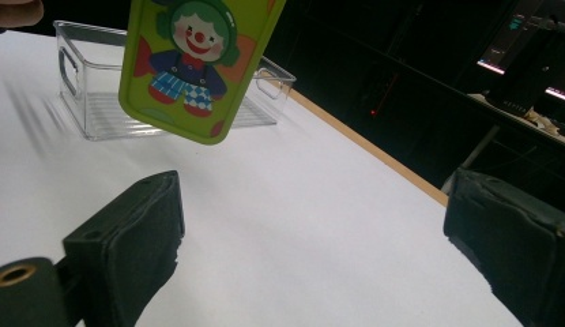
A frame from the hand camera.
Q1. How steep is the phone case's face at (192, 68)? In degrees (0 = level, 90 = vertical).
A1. 84 degrees

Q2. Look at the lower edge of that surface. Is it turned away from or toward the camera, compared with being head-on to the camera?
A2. Away from the camera

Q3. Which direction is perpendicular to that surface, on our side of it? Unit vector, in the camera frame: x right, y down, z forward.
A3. (0.00, 0.62, -0.78)

